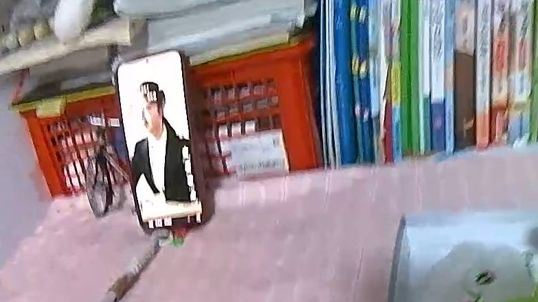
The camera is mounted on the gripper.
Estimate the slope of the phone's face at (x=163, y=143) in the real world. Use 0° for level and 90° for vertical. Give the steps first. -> Normal (right, down, forward): x=-0.24, y=0.22, z=-0.95
Up: x=-0.21, y=-0.89, z=-0.41
Result: 76 deg
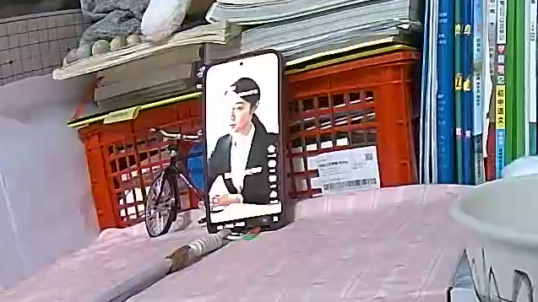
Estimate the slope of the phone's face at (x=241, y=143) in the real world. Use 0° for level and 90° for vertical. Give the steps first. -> Normal (right, down, forward): x=-0.37, y=-0.09, z=-0.92
Up: x=-0.17, y=-0.98, z=-0.11
Result: 76 deg
